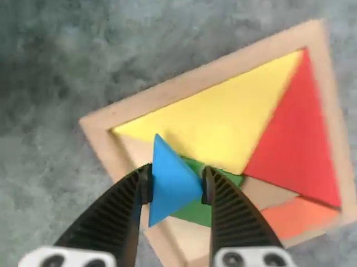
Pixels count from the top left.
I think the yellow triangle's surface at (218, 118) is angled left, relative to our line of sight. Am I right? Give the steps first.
Normal (right, down, forward): [0.10, 0.32, -0.94]
Result: No.
